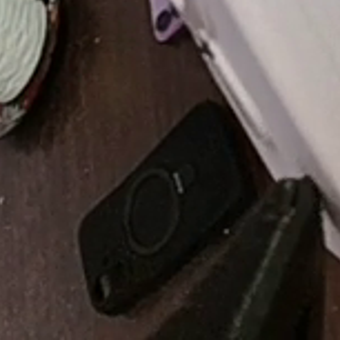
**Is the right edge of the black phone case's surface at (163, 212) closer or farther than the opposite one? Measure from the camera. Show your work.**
Normal (right, down, forward): x=-0.77, y=-0.21, z=-0.60
Result: closer

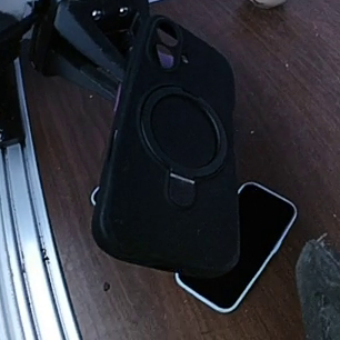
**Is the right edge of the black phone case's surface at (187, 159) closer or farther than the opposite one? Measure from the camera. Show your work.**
Normal (right, down, forward): x=0.53, y=-0.35, z=-0.77
Result: farther

